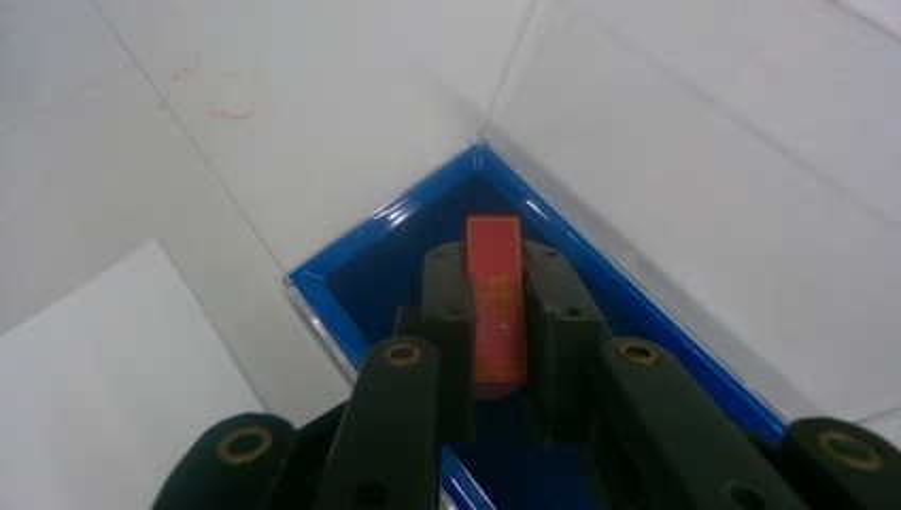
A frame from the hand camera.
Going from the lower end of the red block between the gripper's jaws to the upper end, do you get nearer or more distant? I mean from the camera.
More distant.
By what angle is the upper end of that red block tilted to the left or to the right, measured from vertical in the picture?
4 degrees left.
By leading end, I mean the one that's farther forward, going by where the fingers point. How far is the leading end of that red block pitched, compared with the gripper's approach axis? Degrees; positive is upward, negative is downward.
45
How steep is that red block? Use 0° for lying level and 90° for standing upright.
3 degrees.
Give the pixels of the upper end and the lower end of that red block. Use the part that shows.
492,217 and 503,398
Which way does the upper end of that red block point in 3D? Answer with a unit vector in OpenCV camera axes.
(-0.01, -0.89, 0.45)
